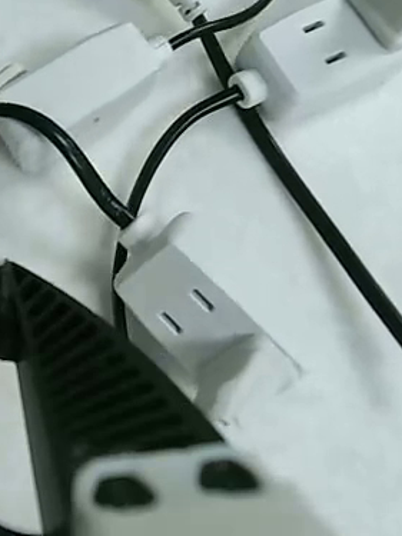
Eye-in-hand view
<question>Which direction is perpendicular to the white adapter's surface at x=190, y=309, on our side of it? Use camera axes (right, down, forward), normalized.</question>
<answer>[-0.42, 0.43, -0.80]</answer>
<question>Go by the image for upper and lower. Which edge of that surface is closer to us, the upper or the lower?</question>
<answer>Upper.</answer>
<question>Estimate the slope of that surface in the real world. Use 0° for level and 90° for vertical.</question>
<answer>54 degrees.</answer>
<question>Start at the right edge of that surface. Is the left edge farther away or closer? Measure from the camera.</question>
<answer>Farther away.</answer>
